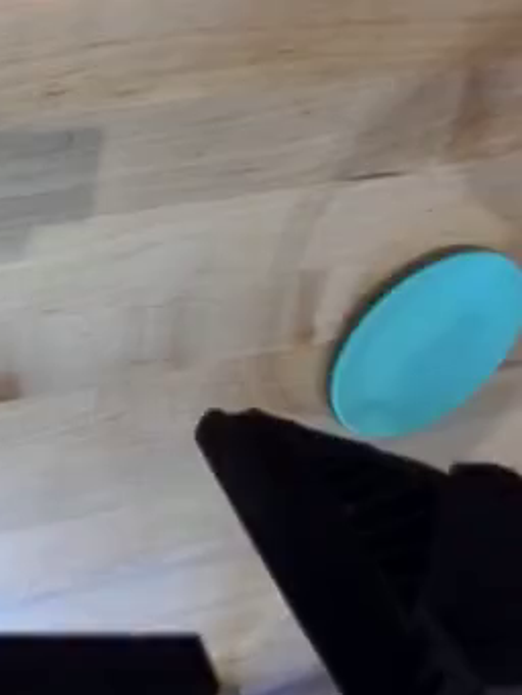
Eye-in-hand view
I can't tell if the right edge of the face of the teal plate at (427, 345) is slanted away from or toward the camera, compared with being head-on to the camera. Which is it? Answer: away
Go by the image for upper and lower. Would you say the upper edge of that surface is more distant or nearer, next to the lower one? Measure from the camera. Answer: nearer
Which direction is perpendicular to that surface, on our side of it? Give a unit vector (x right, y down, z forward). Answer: [0.58, 0.48, -0.66]
